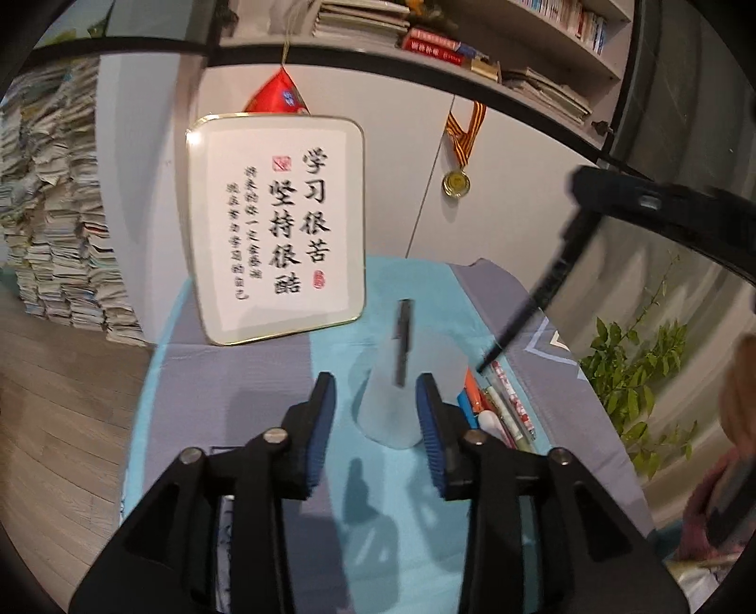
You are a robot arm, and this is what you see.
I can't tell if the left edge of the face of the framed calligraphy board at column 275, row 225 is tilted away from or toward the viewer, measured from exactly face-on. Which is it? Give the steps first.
Normal (right, down, forward): [0.49, 0.27, -0.83]
Result: Toward the viewer
